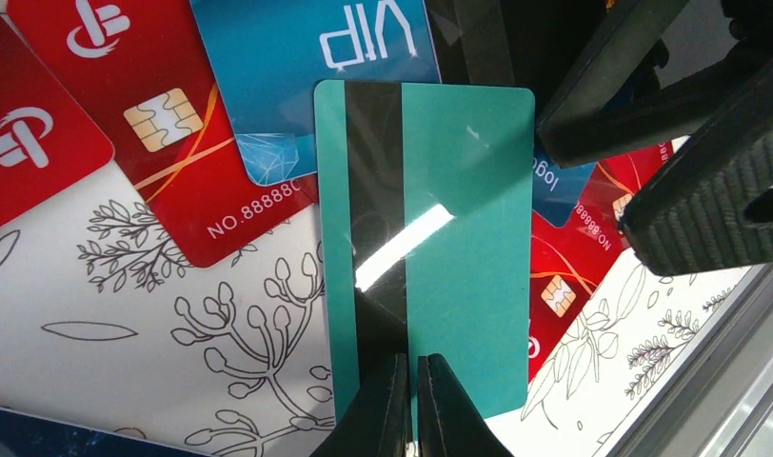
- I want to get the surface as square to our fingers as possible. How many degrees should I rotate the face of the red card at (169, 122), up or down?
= Turn it down by 18 degrees
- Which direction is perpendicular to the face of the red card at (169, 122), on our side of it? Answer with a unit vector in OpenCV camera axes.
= x=0.34, y=0.10, z=-0.93
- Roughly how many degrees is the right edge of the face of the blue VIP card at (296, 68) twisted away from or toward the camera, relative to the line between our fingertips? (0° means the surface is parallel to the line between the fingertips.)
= Away from the camera by 23 degrees
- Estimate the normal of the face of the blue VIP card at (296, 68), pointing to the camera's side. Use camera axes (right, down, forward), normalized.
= x=0.33, y=0.08, z=-0.94
